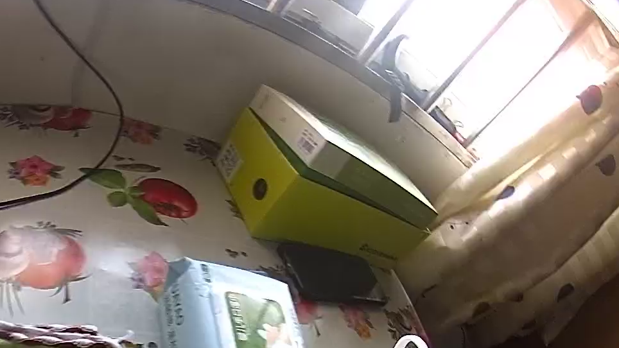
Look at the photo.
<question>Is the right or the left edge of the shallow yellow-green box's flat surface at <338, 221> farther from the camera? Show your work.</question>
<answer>Normal (right, down, forward): x=0.39, y=0.63, z=-0.67
Result: right</answer>
